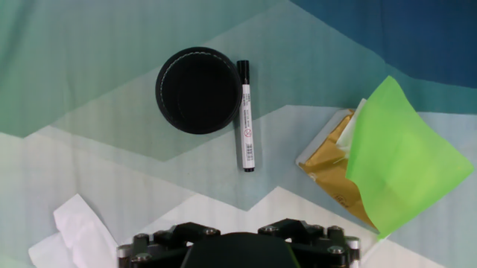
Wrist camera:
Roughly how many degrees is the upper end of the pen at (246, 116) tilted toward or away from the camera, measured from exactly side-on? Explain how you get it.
Ends: upper (245, 60); lower (247, 171)
Axis, lower to upper (right, down, forward): [-0.03, -1.00, -0.05]
Result: 0 deg
